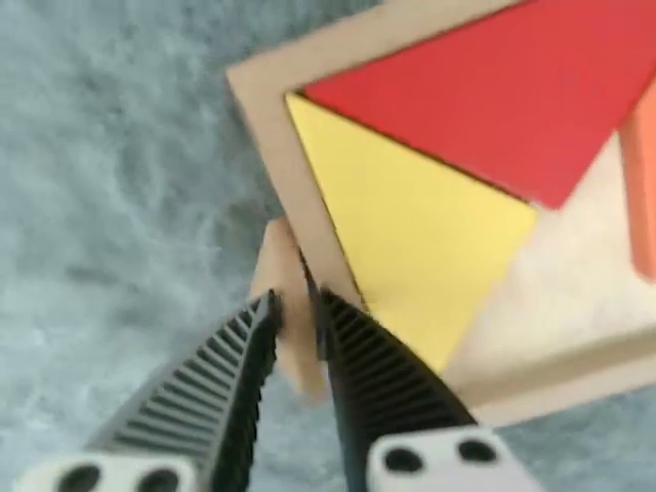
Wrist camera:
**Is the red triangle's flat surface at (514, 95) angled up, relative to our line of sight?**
no

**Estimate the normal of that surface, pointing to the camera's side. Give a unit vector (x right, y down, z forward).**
x=0.01, y=0.42, z=-0.91

